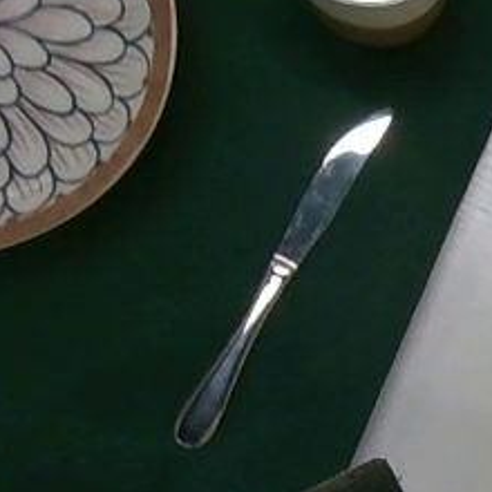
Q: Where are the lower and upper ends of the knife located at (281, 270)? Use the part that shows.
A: (182, 446) and (378, 102)
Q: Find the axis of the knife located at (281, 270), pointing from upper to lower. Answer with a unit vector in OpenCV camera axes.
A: x=-0.48, y=0.88, z=-0.03
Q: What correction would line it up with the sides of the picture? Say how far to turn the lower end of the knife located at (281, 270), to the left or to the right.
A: turn it 30 deg to the right
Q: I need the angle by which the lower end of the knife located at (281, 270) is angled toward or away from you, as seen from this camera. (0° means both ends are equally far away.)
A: 2 deg toward me
